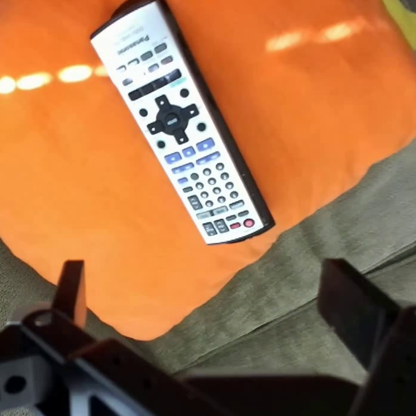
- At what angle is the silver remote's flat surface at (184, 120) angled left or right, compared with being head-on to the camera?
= 4 deg left
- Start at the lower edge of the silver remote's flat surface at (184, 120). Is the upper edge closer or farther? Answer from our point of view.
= closer
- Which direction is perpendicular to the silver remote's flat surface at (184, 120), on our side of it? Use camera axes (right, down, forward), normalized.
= [-0.02, 0.51, -0.86]
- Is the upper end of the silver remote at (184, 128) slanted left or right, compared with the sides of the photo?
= left
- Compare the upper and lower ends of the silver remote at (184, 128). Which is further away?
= the lower end
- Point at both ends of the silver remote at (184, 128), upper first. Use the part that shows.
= (121, 6) and (243, 242)
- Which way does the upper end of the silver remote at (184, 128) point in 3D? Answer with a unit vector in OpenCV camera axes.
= [-0.42, -0.79, -0.45]
